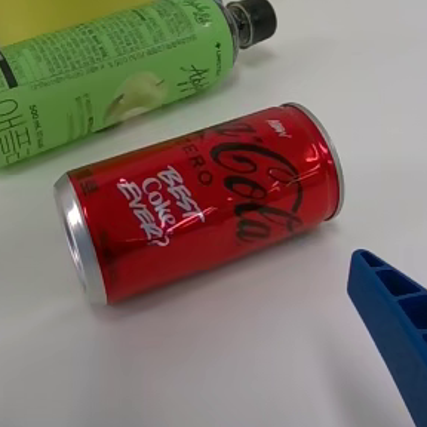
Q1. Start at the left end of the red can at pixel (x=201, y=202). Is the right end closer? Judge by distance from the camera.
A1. no

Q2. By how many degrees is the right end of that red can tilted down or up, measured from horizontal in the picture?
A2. 20 deg up

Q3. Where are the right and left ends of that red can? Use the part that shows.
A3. (x=335, y=153) and (x=70, y=249)

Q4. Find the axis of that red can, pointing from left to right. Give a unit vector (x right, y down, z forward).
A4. (0.90, -0.34, 0.29)

